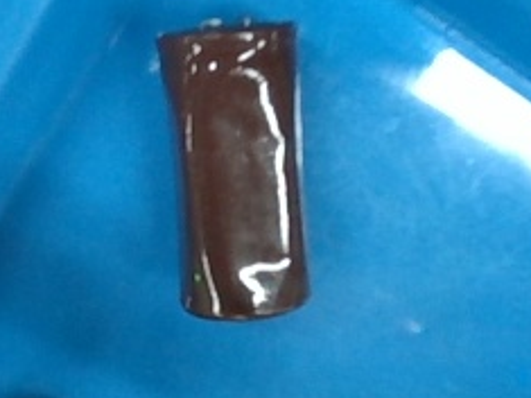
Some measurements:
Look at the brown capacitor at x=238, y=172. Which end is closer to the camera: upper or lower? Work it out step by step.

Ends: lower x=250, y=319; upper x=226, y=21
Axis, upper to lower (right, down, forward): [0.07, 0.98, 0.18]
Result: upper

